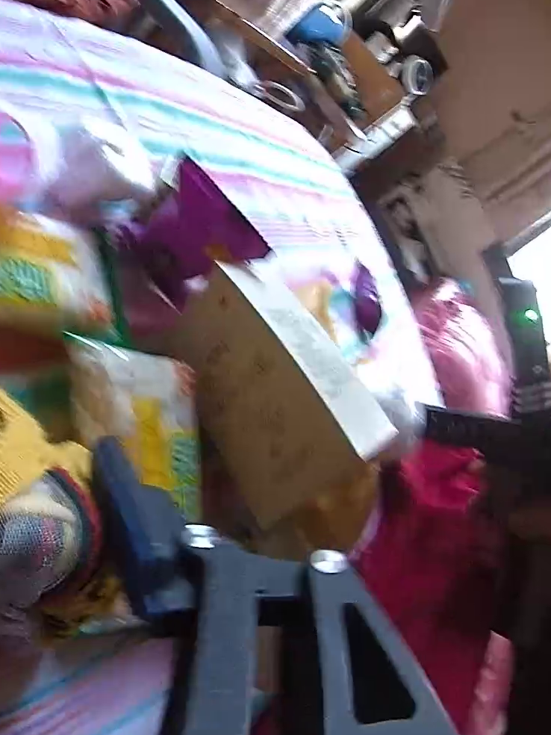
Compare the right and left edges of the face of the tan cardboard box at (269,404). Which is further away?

the left edge

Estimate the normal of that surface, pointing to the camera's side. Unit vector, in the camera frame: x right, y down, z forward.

(-0.49, 0.08, -0.87)

